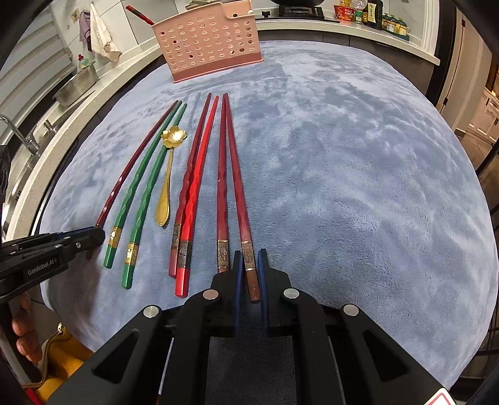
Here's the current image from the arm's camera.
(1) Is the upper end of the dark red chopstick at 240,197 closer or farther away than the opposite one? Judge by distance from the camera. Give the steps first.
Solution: Ends: upper 226,93; lower 255,302
Axis, lower to upper (right, down, forward): x=-0.14, y=-0.83, z=0.53
Result: Farther away
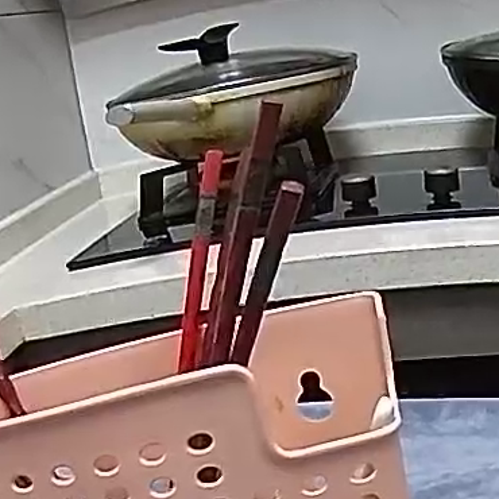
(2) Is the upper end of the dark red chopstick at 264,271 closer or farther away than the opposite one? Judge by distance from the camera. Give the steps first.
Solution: Ends: upper 294,181; lower 237,363
Axis, lower to upper (right, down, forward): x=0.23, y=-0.84, z=-0.49
Result: Closer
